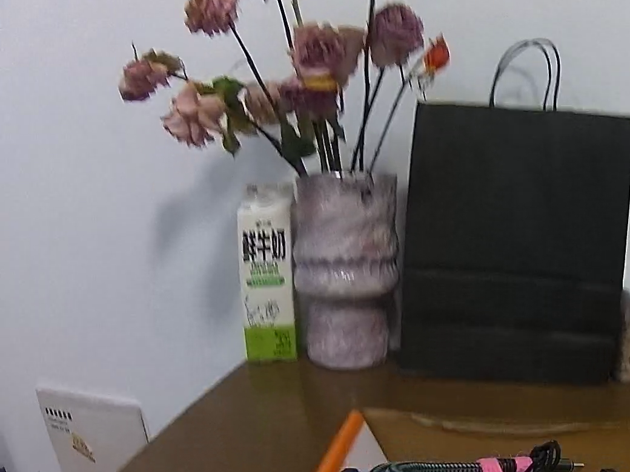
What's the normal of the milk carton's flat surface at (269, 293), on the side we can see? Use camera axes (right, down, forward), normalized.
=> x=-0.14, y=0.06, z=-0.99
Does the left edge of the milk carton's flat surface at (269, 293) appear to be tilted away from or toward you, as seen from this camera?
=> away from me
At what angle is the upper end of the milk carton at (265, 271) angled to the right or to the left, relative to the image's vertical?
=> 3° to the left
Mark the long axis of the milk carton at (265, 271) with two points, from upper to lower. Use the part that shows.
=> (263, 181) and (274, 362)
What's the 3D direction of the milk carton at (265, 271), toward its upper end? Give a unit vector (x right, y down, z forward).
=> x=-0.04, y=-1.00, z=-0.04
